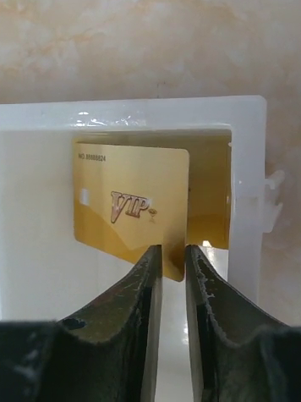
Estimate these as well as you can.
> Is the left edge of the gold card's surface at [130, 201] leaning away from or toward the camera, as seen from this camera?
away
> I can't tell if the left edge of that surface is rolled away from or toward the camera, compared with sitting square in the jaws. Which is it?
away
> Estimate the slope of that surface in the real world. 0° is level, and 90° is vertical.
17 degrees
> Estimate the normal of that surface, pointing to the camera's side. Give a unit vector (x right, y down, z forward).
[-0.67, 0.09, -0.74]
